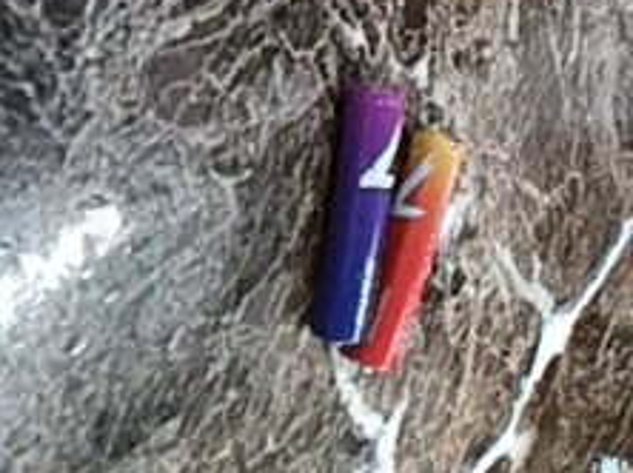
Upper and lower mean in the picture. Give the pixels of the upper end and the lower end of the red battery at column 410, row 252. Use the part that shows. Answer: column 434, row 131 and column 380, row 371
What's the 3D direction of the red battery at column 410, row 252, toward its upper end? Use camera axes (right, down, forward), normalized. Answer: x=0.22, y=-0.97, z=0.03
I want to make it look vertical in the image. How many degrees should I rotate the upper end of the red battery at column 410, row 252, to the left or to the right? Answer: Turn it 13 degrees left
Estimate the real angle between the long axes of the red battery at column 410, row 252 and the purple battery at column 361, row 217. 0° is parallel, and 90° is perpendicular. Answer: 10 degrees
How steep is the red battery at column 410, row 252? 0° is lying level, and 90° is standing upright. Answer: 2 degrees
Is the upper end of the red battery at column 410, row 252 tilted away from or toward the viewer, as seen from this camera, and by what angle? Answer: 2 degrees away
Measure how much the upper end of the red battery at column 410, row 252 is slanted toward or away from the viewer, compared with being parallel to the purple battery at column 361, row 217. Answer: 10 degrees away
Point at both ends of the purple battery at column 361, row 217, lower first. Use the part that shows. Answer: column 339, row 346 and column 375, row 87
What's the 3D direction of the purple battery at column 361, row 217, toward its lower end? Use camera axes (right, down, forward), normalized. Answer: x=-0.13, y=0.98, z=0.12
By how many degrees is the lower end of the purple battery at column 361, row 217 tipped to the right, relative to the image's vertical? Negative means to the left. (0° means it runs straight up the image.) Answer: -8
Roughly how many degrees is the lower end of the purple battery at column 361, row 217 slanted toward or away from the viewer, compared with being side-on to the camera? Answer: 6 degrees away
